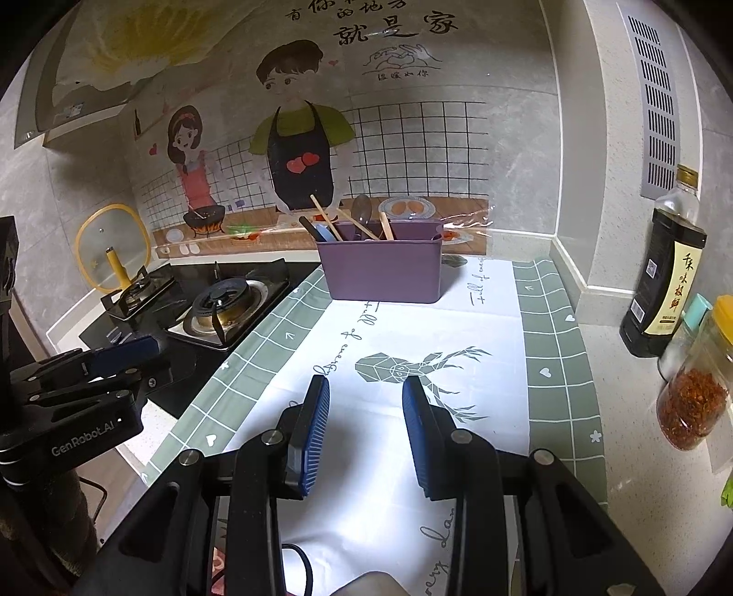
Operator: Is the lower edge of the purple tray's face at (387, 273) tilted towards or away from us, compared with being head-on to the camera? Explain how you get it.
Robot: Normal (right, down, forward): x=-0.25, y=0.56, z=-0.79
Result: away from us
